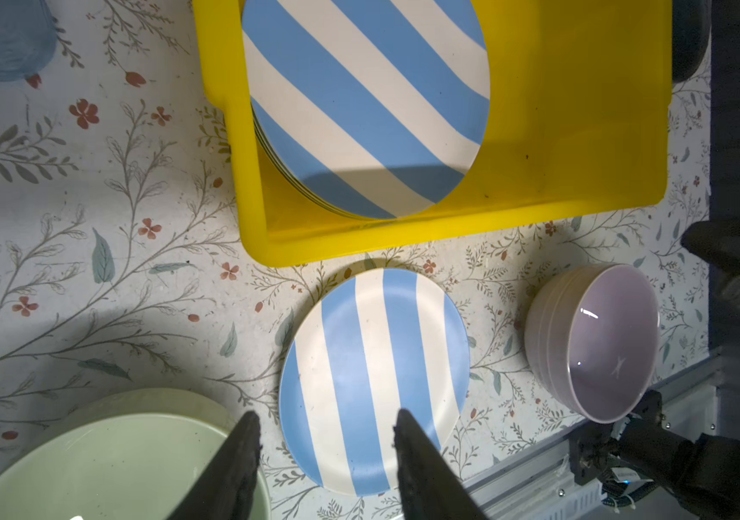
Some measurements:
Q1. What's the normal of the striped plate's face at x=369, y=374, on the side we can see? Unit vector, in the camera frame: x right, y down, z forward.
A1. [0.47, 0.07, -0.88]

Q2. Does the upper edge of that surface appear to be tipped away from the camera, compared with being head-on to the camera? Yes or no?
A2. No

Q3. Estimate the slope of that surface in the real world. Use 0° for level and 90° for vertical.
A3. 0 deg

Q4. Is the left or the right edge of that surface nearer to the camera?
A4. Left

